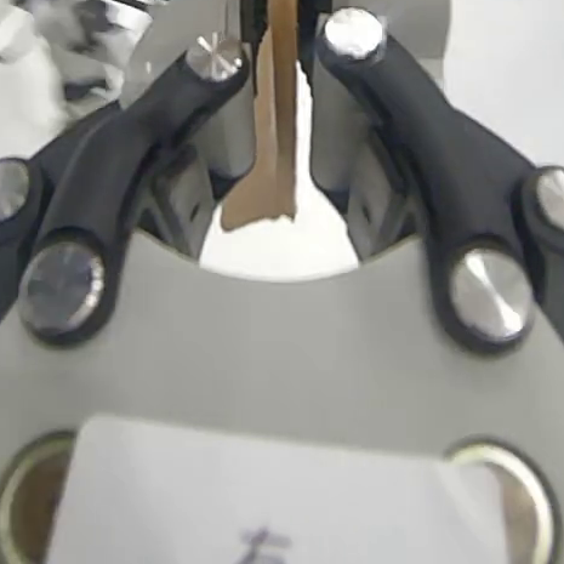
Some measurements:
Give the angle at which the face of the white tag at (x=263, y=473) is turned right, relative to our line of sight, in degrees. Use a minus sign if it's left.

0

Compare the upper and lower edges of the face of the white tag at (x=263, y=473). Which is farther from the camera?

upper

